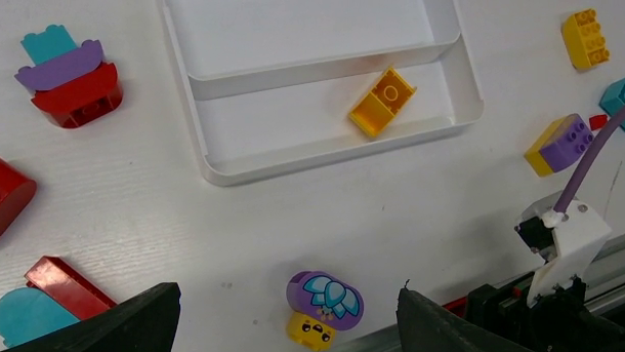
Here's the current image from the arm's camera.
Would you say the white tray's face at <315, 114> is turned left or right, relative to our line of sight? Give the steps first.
Normal (right, down, forward): [0.31, -0.21, -0.93]
Result: Right.
